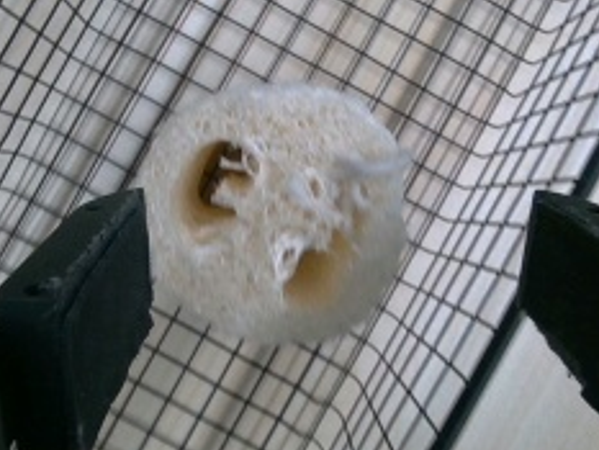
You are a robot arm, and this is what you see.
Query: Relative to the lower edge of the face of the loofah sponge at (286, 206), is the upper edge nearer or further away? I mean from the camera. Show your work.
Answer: Normal (right, down, forward): x=-0.11, y=0.23, z=-0.97
Result: Nearer.
